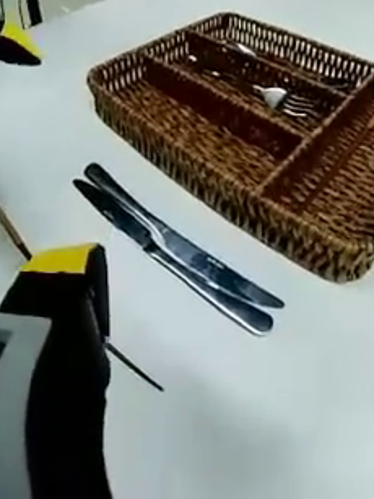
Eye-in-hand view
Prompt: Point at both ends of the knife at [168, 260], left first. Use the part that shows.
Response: [79, 175] and [268, 332]

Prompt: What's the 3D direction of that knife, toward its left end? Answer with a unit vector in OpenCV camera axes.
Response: x=-0.72, y=-0.56, z=0.41

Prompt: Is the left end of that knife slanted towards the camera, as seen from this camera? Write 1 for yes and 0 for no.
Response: 0

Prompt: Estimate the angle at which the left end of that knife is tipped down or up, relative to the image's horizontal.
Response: 40° up

